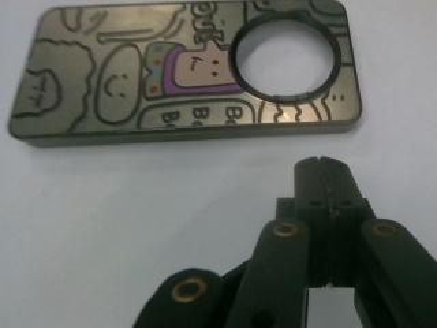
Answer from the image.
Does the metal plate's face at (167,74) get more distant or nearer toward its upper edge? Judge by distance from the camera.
more distant
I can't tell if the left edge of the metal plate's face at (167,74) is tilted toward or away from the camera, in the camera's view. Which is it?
away
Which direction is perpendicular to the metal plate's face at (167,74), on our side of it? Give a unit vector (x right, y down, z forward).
x=-0.20, y=-0.31, z=-0.93
